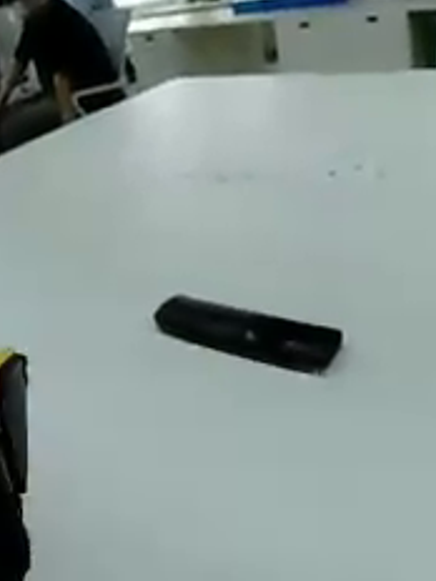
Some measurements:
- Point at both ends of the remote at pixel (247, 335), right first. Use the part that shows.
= (340, 356) and (155, 309)
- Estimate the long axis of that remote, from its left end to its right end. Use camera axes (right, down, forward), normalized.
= (0.82, 0.18, -0.55)
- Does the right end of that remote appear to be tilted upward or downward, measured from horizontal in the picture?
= Downward
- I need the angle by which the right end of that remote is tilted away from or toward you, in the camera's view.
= 30° toward me
